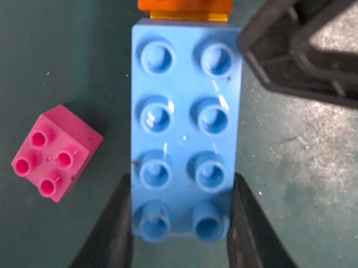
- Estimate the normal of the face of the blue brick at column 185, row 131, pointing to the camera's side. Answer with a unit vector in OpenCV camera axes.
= x=-0.01, y=0.41, z=-0.91
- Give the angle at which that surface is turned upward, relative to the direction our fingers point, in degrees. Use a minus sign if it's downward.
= 21
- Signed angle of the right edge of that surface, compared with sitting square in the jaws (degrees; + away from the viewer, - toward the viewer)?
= 0
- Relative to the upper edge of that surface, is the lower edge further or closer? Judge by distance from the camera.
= further
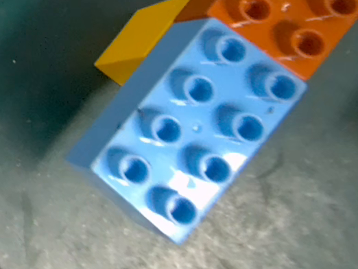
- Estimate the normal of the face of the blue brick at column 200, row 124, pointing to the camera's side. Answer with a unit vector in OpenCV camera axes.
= x=0.49, y=0.11, z=-0.87
